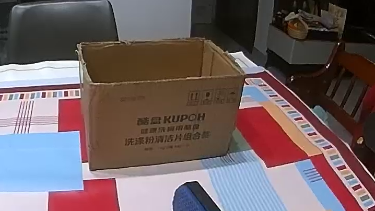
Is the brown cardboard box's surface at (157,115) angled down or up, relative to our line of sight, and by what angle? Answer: Down by 35 degrees
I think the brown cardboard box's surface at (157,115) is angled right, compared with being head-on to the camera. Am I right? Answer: Yes
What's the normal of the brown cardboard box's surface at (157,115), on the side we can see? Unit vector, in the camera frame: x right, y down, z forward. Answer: x=0.34, y=0.53, z=-0.78
